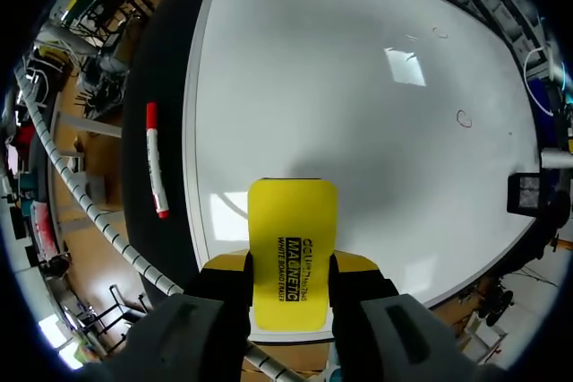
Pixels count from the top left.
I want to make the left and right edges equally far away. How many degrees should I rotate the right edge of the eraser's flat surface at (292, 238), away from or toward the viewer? 0°
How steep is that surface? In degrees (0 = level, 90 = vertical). 3°
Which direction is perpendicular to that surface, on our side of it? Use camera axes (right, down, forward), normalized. [-0.03, 0.03, -1.00]
